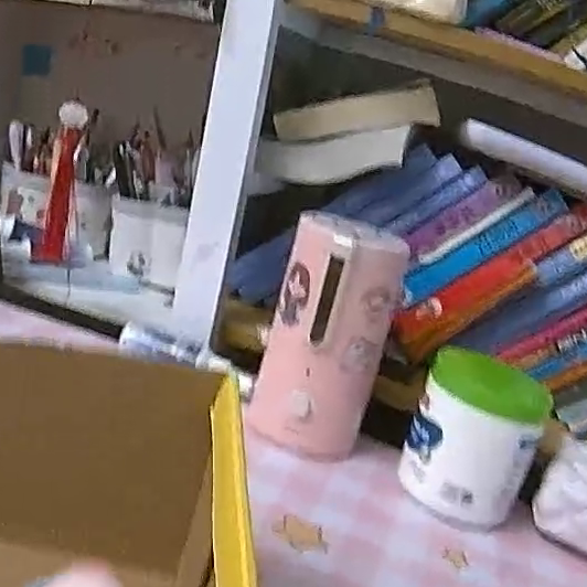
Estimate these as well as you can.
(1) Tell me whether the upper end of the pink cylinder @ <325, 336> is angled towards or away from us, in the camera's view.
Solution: Towards.
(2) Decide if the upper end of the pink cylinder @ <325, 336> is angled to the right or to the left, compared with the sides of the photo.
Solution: Right.
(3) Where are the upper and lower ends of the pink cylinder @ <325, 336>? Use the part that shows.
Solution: <354, 221> and <294, 451>
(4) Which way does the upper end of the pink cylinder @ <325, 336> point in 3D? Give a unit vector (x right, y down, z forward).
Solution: x=0.24, y=-0.95, z=-0.22
